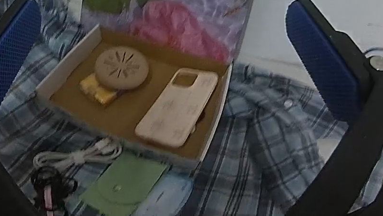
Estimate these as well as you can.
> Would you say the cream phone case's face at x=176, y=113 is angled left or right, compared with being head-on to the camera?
left
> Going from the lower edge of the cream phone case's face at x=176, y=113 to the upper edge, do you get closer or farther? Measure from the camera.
farther
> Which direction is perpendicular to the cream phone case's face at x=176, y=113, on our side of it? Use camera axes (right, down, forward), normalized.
[-0.15, -0.65, -0.75]
